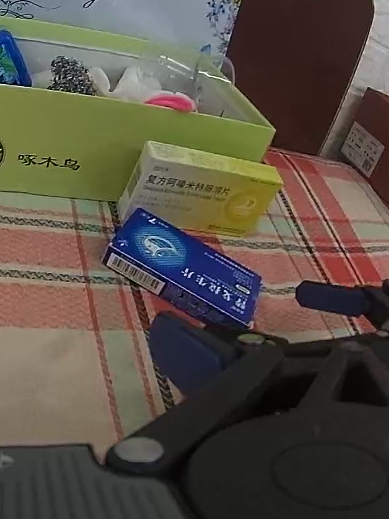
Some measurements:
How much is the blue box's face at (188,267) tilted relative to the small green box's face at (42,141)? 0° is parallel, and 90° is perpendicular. 89 degrees
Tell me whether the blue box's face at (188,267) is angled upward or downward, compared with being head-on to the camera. upward
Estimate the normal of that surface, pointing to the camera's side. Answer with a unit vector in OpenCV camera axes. x=0.41, y=-0.69, z=-0.59
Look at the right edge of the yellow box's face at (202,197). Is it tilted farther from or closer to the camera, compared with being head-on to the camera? farther from the camera
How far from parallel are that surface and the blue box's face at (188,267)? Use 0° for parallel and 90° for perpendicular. 87 degrees
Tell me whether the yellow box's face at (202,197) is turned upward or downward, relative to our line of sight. downward
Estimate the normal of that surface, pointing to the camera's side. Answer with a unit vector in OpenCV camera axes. x=0.27, y=0.75, z=-0.61
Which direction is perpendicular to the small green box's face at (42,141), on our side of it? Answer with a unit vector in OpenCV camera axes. x=0.32, y=0.73, z=-0.60
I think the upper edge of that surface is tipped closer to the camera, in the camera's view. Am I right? yes
